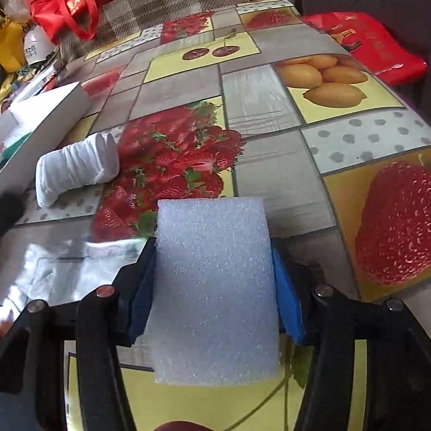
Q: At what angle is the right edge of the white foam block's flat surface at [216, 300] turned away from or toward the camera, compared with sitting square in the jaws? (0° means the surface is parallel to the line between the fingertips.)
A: Toward by 3°
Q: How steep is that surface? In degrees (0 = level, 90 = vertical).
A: 13°
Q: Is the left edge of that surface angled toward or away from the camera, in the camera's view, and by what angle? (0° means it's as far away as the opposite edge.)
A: Away by 3°
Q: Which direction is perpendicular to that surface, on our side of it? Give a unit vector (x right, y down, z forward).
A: (-0.05, -0.45, -0.89)
